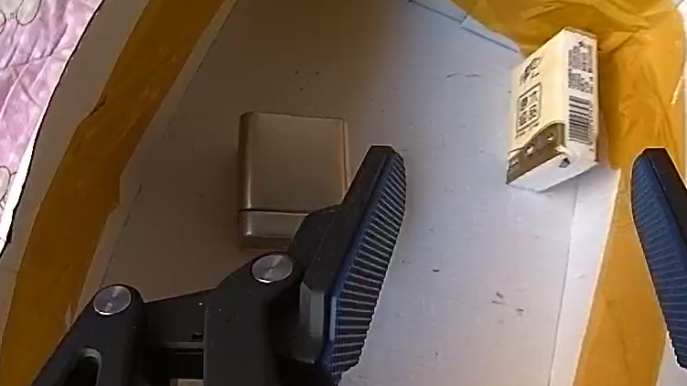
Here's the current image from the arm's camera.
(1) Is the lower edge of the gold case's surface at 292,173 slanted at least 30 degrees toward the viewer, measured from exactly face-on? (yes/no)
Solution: no
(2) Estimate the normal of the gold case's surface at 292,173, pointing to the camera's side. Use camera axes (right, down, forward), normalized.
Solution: [0.20, -0.23, -0.95]
